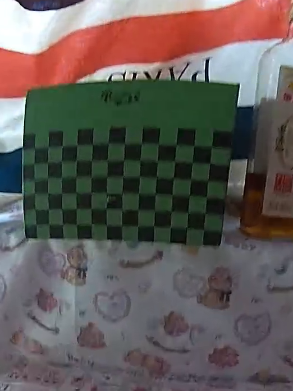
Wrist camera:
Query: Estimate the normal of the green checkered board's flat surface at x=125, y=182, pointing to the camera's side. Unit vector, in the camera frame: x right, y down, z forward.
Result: (-0.19, 0.16, -0.97)
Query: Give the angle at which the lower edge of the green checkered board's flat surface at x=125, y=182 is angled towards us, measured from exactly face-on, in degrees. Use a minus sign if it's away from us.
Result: -7
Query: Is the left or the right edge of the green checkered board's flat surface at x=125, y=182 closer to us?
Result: Right
